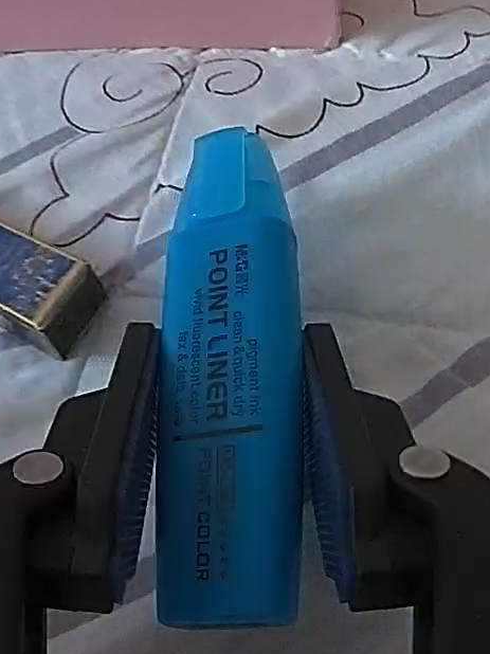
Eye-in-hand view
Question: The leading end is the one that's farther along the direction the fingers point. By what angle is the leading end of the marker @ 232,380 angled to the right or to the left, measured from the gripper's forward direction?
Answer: Right by 1 degree

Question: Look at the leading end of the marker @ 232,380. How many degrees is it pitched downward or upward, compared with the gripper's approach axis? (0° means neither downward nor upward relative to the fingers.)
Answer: Up by 35 degrees

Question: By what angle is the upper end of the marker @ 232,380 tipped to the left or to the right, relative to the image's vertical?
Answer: Right by 1 degree

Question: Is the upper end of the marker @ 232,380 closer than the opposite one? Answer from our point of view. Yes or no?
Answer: No

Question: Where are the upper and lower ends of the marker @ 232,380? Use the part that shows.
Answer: 236,127 and 228,630

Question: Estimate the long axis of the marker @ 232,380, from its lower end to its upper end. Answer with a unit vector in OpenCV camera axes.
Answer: [0.00, -0.89, 0.46]

